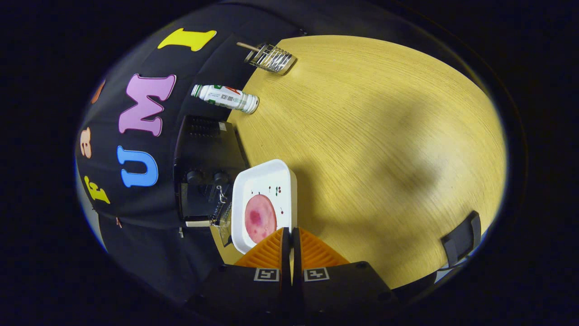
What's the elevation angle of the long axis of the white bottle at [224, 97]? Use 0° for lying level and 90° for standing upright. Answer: 85°
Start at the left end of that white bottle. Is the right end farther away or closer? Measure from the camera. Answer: Farther away
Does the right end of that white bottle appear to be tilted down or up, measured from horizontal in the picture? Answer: Down
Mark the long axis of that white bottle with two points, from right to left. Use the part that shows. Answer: [257, 106] and [192, 89]
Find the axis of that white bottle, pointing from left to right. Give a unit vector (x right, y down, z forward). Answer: (0.75, 0.13, 0.65)
